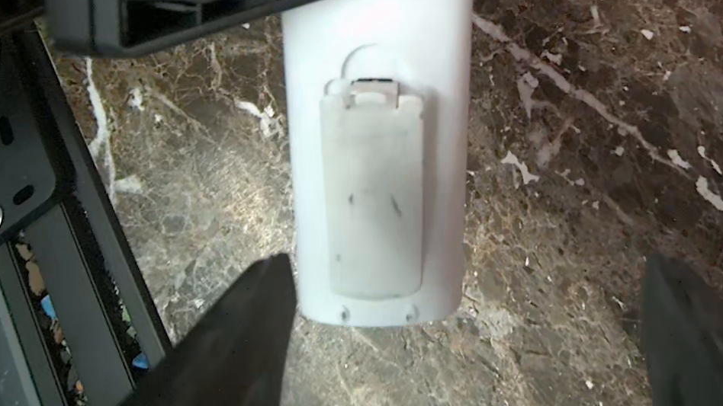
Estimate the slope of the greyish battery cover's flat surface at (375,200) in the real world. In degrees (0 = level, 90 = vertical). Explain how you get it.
Normal (right, down, forward): [-0.15, 0.59, -0.79]
Up: [-0.24, 0.03, -0.97]
Result: 35°
